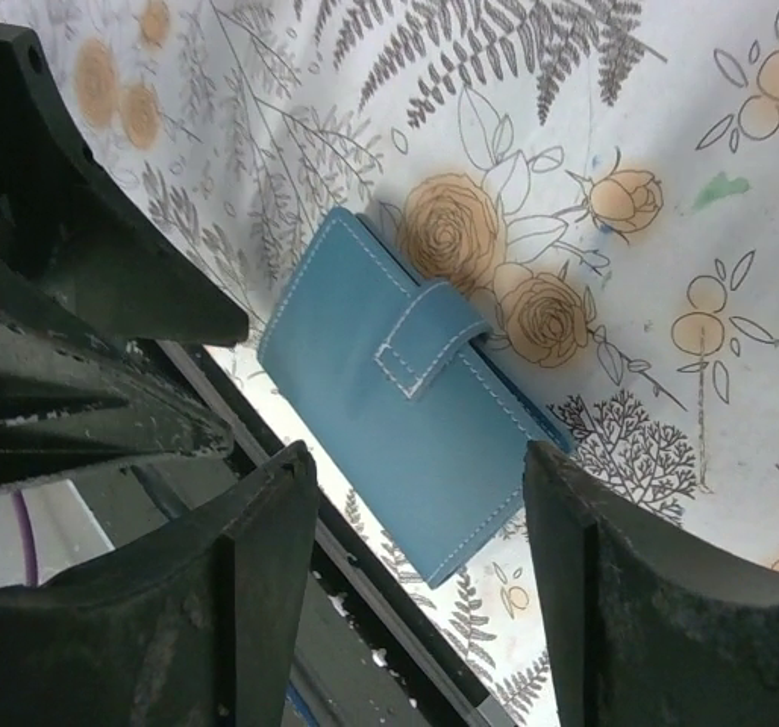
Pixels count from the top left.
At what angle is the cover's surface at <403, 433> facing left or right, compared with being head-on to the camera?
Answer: 39° left
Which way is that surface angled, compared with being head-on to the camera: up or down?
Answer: down
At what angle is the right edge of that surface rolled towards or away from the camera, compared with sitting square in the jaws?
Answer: 36° towards
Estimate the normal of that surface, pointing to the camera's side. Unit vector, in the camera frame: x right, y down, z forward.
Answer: x=-0.63, y=0.15, z=-0.76
